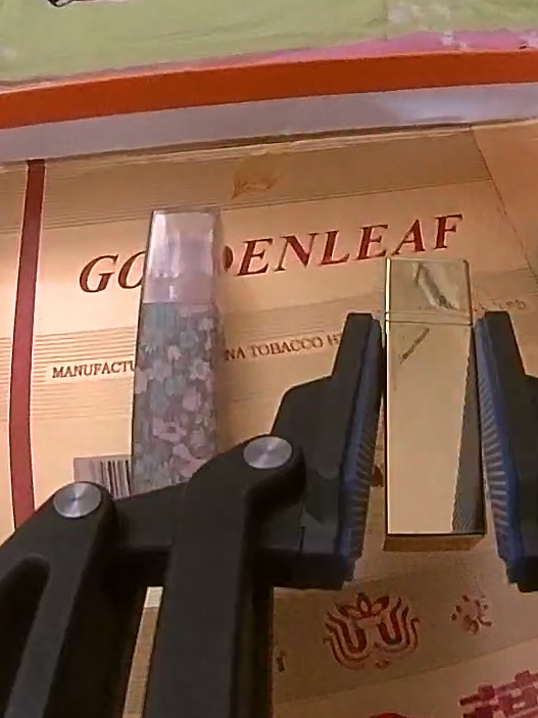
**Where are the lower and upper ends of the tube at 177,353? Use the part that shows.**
176,497 and 187,208

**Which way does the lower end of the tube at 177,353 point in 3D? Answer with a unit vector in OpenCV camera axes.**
[0.02, 0.92, -0.40]

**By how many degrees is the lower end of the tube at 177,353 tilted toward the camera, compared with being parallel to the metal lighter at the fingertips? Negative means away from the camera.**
4

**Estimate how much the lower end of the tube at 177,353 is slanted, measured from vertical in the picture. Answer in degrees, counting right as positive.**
-2

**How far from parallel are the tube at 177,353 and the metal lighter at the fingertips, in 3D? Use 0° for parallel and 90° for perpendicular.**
8°

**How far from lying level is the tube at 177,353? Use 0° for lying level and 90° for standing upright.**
1°

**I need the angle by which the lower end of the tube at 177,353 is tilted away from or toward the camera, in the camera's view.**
25° toward

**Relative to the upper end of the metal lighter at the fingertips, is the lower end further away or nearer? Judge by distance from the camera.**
nearer

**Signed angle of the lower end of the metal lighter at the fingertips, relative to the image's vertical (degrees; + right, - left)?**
1

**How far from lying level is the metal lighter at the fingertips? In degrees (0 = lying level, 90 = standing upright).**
1°

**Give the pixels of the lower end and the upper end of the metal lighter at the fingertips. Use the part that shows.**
434,544 and 428,255

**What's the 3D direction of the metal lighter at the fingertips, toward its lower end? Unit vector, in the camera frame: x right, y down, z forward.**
[-0.11, 0.93, -0.35]

